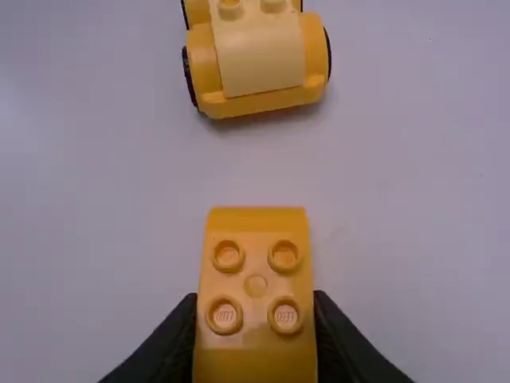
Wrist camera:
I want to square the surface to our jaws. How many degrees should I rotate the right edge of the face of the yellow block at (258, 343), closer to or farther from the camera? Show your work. Normal (right, down, forward): (-0.03, -0.39, -0.92)
Line between the fingertips: (1.00, -0.01, -0.01)
Result: Turn it farther from the camera by 1°.
